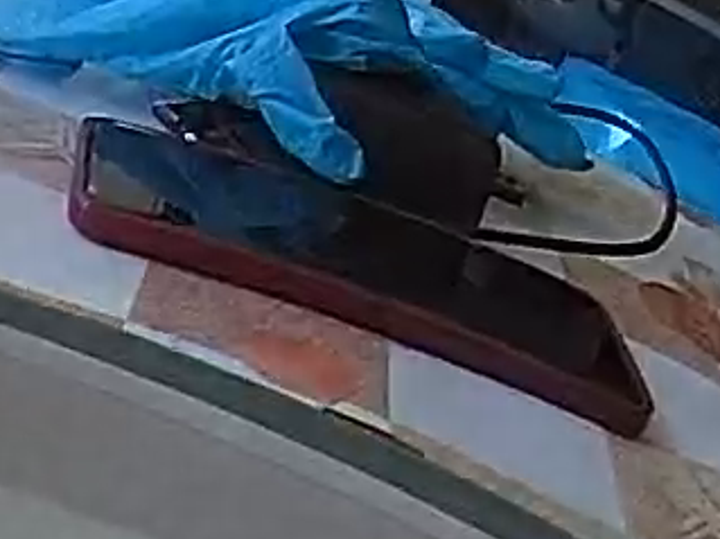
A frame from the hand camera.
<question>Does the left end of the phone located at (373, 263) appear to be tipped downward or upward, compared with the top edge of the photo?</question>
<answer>up</answer>
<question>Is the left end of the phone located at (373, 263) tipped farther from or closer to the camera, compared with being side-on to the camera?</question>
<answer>closer</answer>
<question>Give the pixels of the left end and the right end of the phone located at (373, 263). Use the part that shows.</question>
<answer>(73, 166) and (660, 393)</answer>
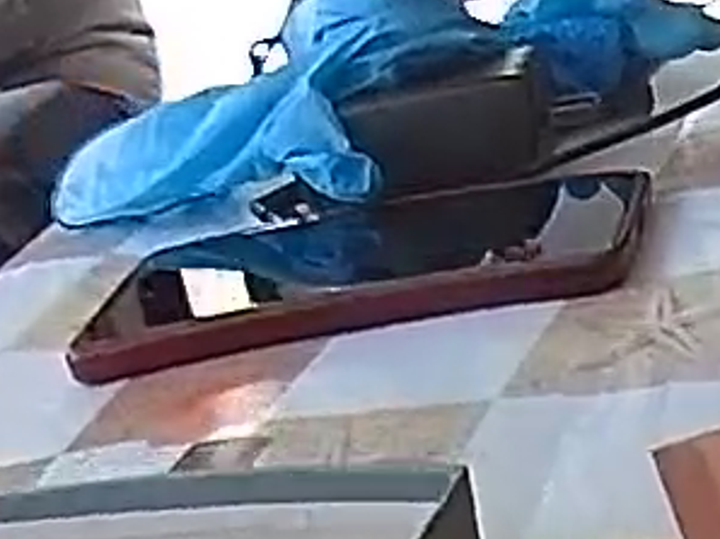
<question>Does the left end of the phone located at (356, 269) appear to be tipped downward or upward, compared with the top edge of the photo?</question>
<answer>down</answer>
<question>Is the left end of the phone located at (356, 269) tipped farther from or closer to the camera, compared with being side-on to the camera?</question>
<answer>farther</answer>
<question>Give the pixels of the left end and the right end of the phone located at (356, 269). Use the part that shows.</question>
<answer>(65, 342) and (652, 223)</answer>
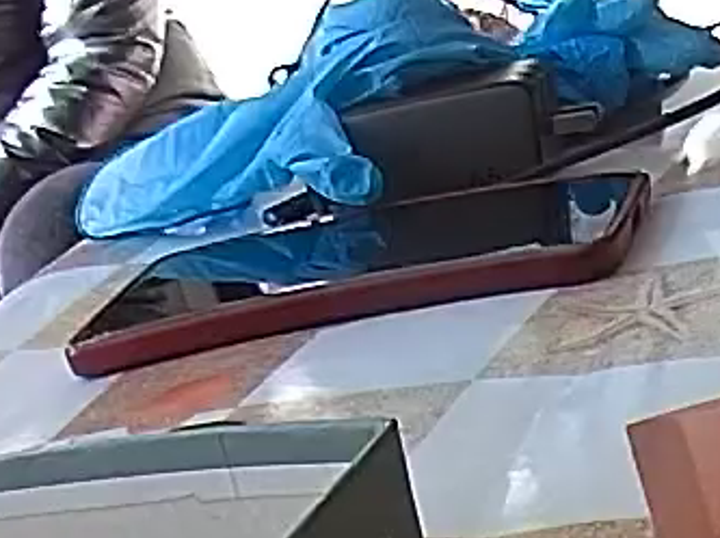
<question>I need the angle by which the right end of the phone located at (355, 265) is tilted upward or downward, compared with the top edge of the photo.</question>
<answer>11° up</answer>
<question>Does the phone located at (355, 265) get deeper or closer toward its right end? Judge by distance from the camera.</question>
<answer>closer</answer>
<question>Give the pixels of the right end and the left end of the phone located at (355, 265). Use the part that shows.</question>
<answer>(652, 223) and (64, 336)</answer>
